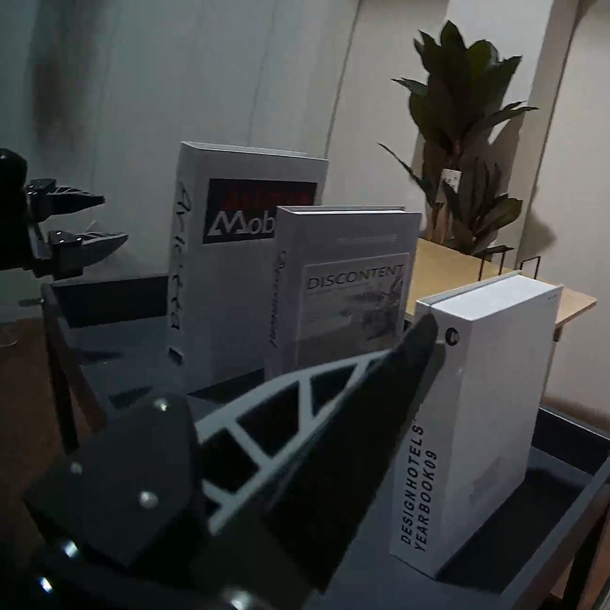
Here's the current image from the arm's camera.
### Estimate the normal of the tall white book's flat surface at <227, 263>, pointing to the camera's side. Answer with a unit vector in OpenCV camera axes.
[0.63, 0.36, -0.69]

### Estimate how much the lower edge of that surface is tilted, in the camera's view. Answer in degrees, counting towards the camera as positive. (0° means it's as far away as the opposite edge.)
-22

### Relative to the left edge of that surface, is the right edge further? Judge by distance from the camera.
yes

